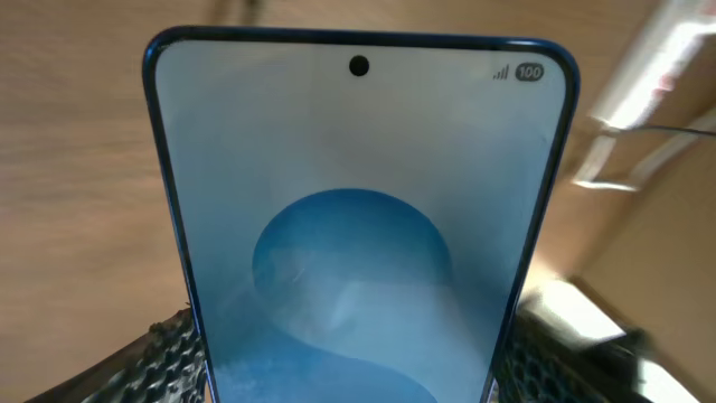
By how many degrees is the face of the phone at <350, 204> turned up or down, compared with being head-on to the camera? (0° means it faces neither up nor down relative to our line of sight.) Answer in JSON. {"direction": "down", "degrees": 26}
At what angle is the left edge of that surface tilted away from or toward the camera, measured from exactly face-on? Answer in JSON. {"direction": "away", "degrees": 4}
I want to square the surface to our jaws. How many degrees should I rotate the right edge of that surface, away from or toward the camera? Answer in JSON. {"turn": "away", "degrees": 2}
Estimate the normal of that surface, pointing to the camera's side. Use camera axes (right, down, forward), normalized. (-0.04, 0.43, -0.90)
